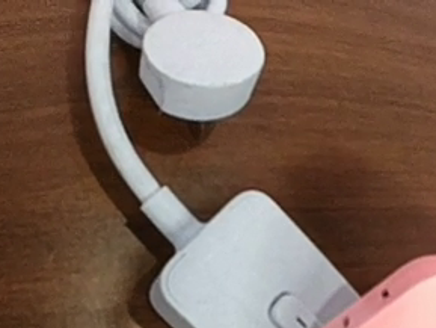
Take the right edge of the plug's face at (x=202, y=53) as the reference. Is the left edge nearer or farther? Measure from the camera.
nearer
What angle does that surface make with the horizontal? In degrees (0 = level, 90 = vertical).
13°
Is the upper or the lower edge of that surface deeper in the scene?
the upper edge
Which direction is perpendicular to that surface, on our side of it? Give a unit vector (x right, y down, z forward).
x=0.20, y=-0.56, z=-0.81
